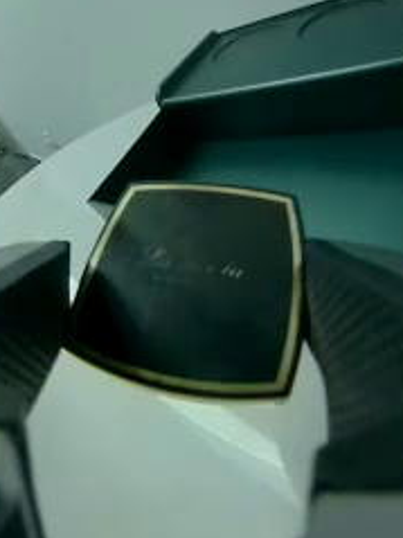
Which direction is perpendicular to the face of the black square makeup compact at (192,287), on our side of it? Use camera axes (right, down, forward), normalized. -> x=-0.10, y=-0.26, z=-0.96
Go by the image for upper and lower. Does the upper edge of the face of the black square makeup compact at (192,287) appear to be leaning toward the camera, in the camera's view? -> No.
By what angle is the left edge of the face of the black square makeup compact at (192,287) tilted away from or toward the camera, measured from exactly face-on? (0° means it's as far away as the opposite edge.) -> Away by 7 degrees.
